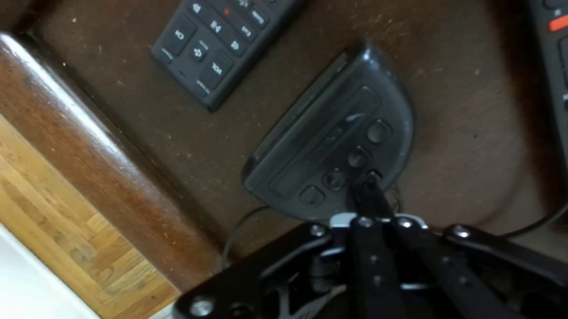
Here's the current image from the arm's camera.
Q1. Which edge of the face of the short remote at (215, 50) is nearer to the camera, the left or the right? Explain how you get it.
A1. Normal (right, down, forward): (-0.22, 0.37, -0.90)
Result: the right edge

